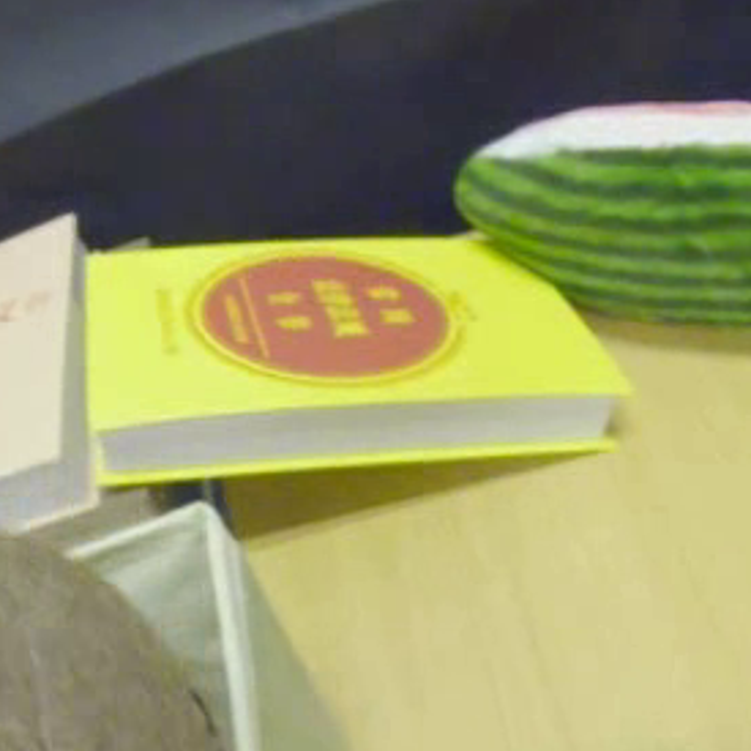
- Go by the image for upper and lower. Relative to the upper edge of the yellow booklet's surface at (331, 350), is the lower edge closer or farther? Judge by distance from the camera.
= Closer
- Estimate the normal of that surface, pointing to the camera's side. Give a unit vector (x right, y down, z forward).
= [0.11, -0.82, -0.56]
